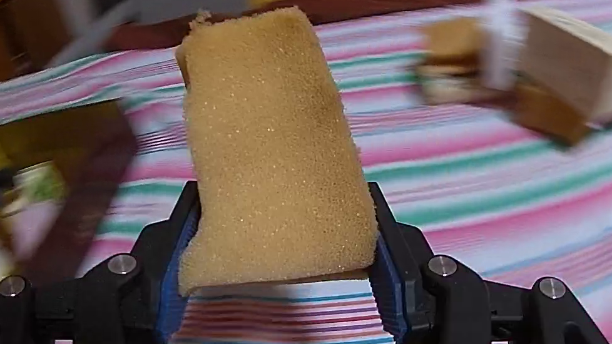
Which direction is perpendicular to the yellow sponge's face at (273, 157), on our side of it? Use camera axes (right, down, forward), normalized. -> (-0.01, -0.44, -0.90)
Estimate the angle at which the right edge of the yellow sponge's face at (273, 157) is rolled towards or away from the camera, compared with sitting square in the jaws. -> 4° towards the camera
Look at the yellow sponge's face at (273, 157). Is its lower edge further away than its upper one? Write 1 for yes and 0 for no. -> 0
